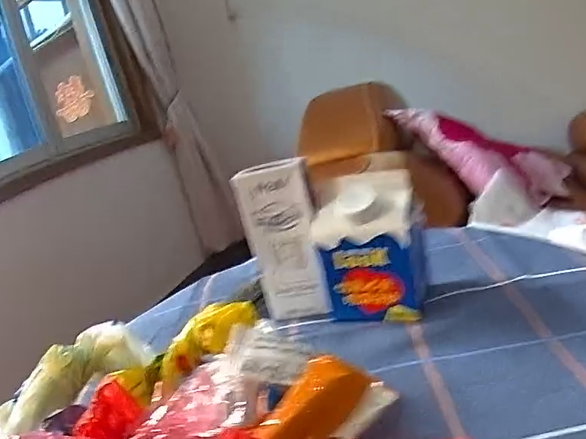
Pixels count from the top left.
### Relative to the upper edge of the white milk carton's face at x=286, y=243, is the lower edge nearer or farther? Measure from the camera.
farther

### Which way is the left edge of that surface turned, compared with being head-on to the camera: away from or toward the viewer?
away

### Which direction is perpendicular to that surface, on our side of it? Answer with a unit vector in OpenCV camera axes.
x=-0.21, y=0.24, z=-0.95

